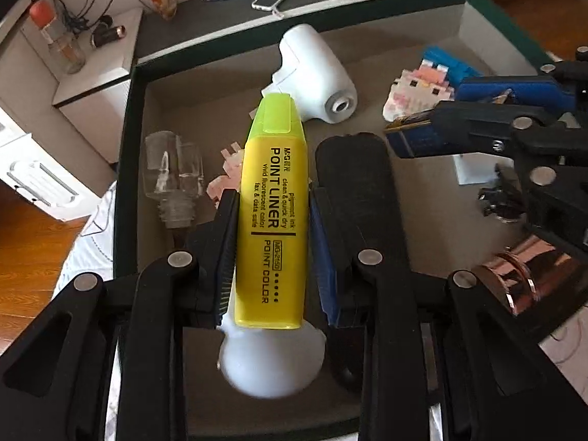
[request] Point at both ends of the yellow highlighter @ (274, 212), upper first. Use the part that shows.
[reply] (281, 92) and (266, 330)
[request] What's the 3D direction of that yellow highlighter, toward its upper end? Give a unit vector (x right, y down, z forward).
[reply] x=0.03, y=-0.95, z=0.31
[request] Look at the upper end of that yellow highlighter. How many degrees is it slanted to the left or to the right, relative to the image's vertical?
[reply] right by 4°
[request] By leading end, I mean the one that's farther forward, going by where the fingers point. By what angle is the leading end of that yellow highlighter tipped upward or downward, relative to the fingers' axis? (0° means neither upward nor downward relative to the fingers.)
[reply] up by 38°
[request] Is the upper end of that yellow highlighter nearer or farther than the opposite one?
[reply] farther
